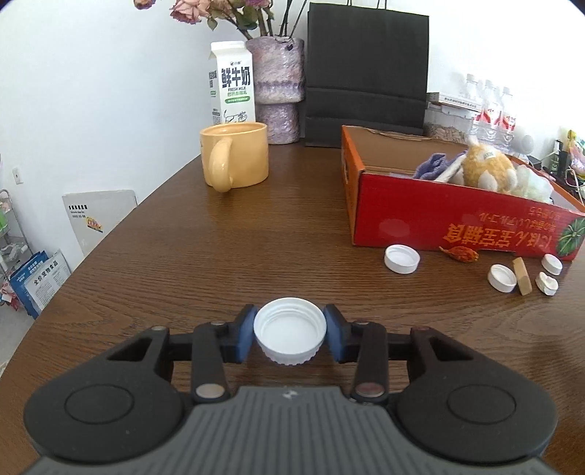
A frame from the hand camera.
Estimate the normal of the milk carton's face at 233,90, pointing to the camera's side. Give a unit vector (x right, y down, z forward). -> x=0.52, y=0.45, z=-0.73
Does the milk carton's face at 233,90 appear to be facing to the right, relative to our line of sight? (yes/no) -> yes
